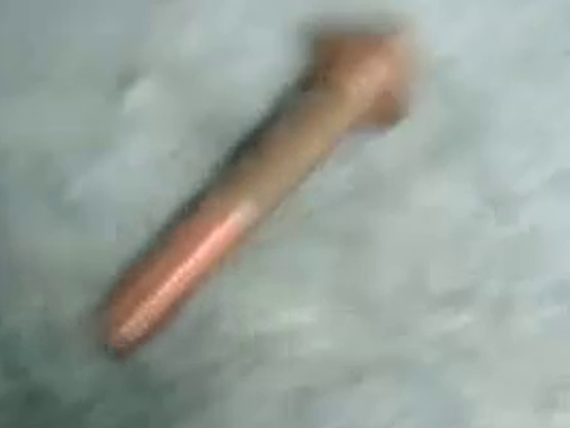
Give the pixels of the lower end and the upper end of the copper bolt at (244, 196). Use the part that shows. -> (105, 341) and (400, 32)
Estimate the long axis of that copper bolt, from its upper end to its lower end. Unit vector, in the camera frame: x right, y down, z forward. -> (-0.60, 0.62, -0.50)
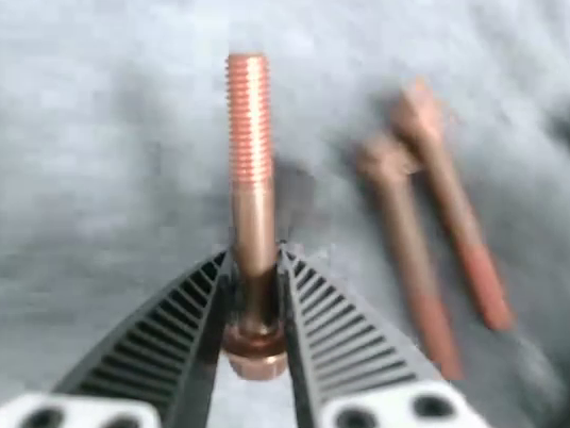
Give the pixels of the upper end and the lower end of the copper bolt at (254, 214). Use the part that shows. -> (249, 54) and (258, 379)
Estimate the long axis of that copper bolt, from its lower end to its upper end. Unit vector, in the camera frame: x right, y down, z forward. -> (-0.01, -0.98, -0.21)
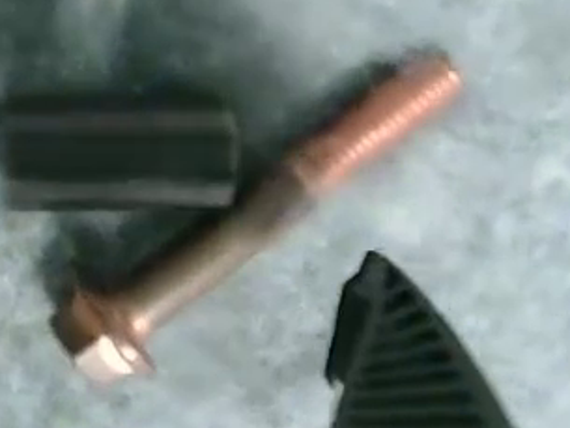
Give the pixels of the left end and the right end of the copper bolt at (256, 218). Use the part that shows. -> (77, 364) and (450, 61)
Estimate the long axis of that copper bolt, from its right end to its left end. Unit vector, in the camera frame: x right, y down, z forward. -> (-0.76, 0.65, -0.11)
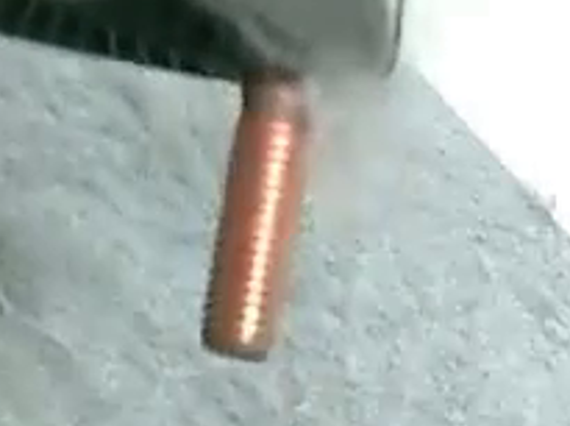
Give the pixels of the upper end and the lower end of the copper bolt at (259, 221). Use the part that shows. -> (284, 77) and (235, 357)
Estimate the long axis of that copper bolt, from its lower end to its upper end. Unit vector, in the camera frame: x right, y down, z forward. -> (0.17, -0.97, 0.18)
